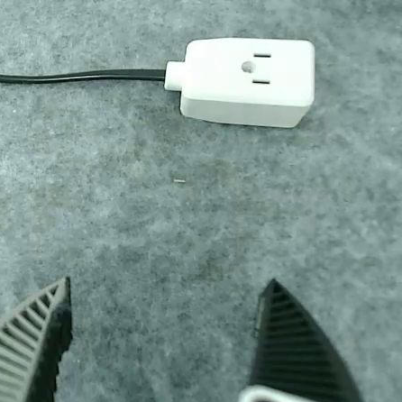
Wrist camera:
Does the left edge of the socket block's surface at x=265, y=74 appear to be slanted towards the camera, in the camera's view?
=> Yes
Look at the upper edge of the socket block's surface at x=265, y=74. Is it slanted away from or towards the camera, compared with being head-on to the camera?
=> Away
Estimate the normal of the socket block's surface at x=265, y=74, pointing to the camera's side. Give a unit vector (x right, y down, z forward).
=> (0.11, -0.28, -0.95)
